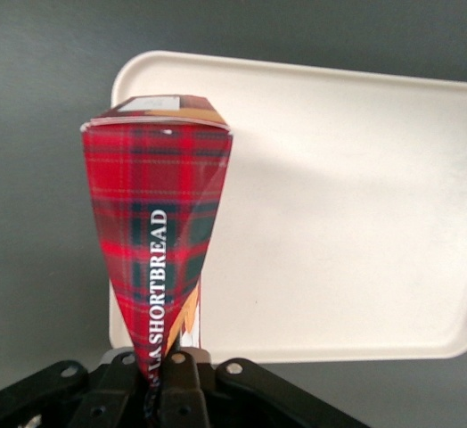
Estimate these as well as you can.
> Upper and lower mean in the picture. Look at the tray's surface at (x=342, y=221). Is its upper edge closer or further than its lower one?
Closer.
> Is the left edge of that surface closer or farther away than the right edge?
Closer.
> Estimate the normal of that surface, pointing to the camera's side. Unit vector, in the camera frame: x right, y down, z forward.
x=0.25, y=0.29, z=-0.92
